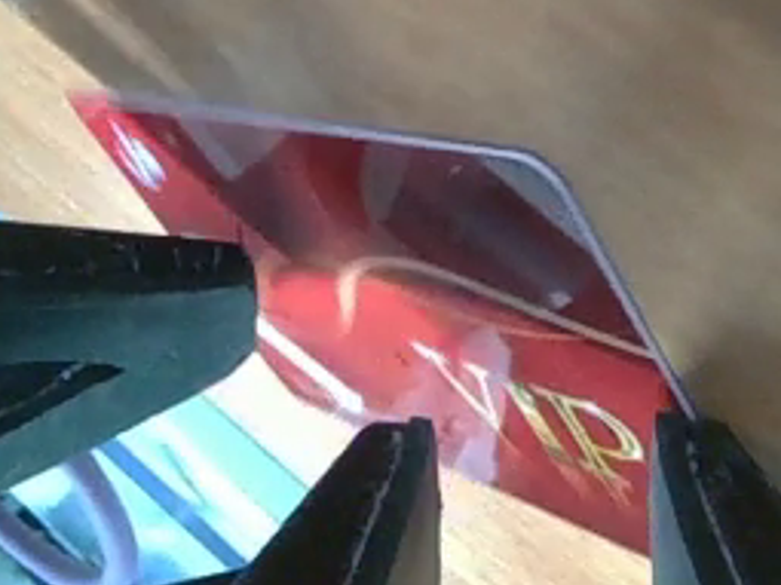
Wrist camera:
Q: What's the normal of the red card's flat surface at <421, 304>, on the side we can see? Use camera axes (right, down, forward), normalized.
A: [-0.65, 0.69, -0.32]
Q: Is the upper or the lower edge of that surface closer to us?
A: The upper edge
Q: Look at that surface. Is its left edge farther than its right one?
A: Yes
